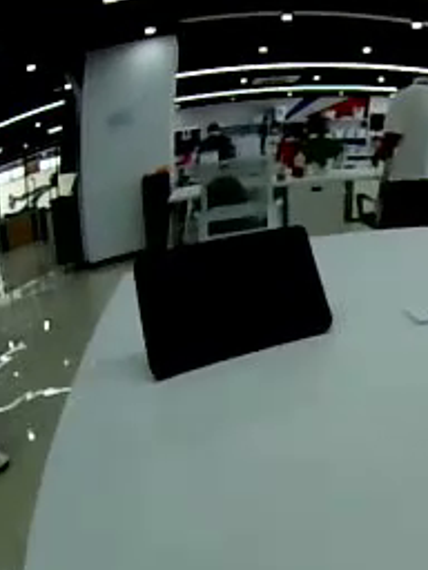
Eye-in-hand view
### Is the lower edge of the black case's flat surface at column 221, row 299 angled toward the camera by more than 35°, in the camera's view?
no

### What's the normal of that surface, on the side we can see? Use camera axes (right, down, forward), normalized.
x=0.01, y=-0.39, z=-0.92

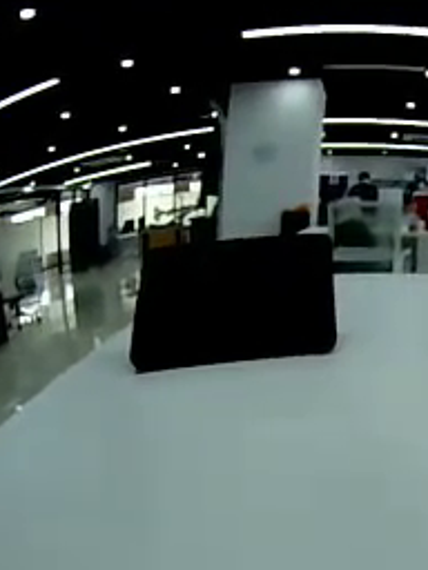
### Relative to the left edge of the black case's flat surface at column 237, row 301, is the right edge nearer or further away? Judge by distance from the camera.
nearer

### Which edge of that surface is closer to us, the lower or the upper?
lower

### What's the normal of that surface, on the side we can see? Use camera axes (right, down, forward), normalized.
x=-0.22, y=-0.47, z=-0.86

